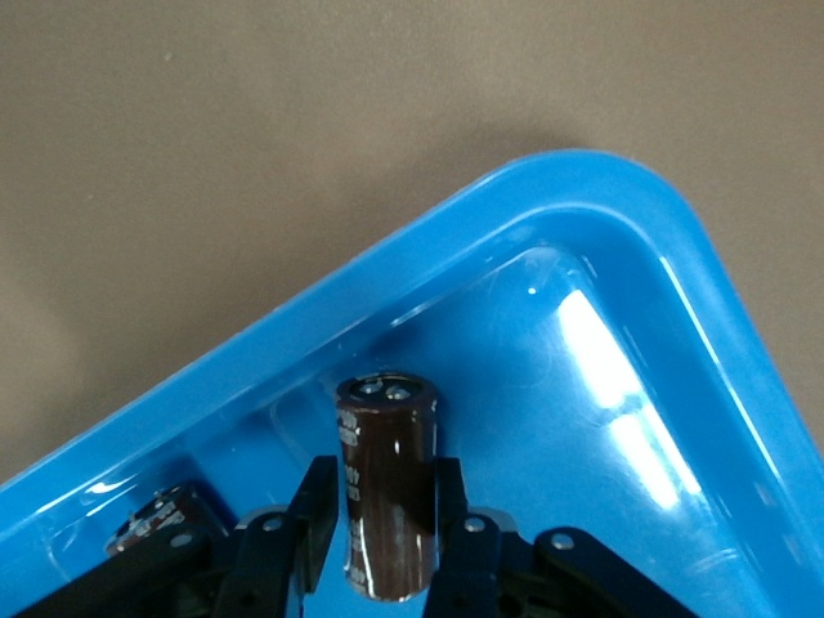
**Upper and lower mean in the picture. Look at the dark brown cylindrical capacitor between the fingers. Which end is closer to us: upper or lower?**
the upper end

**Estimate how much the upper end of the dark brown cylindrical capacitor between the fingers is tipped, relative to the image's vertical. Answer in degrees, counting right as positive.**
-3

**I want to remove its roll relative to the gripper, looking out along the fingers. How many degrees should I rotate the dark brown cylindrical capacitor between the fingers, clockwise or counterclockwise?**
turn it clockwise by 1 degree

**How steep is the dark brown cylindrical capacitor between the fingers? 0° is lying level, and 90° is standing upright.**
2 degrees

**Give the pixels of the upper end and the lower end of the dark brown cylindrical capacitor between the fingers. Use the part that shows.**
(383, 373) and (394, 601)

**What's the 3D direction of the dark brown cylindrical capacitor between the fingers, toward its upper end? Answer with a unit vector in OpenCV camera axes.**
[-0.04, -0.99, -0.15]

